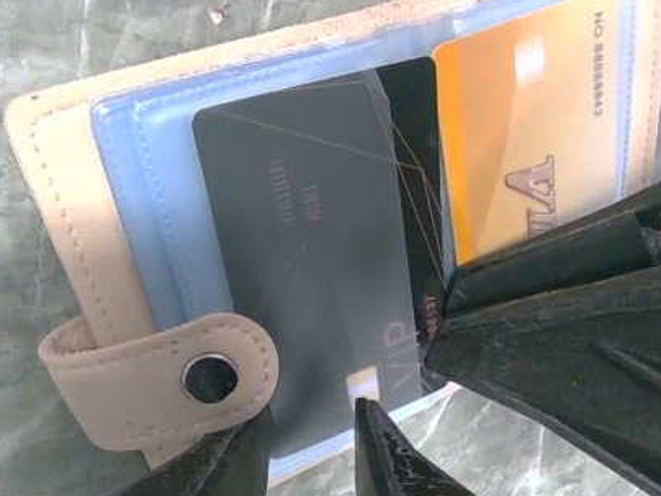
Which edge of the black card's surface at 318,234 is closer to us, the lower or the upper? The upper edge.
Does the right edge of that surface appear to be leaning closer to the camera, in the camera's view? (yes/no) No.
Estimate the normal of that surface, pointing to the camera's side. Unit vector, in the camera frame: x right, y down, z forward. [0.46, 0.27, -0.85]
